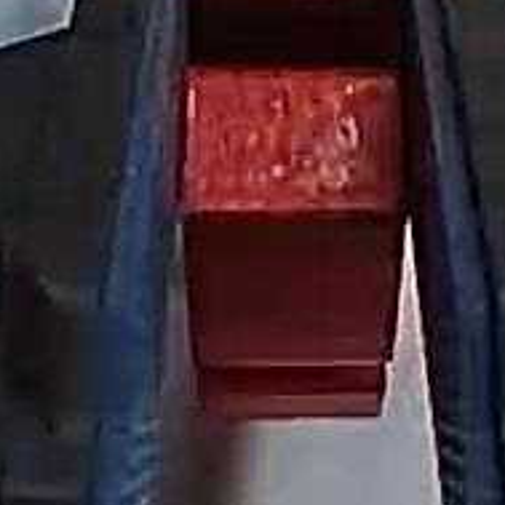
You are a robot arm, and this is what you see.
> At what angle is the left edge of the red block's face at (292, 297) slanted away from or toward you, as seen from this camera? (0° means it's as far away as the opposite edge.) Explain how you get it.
Normal (right, down, forward): [-0.05, 0.87, -0.49]
Result: away from me by 4°
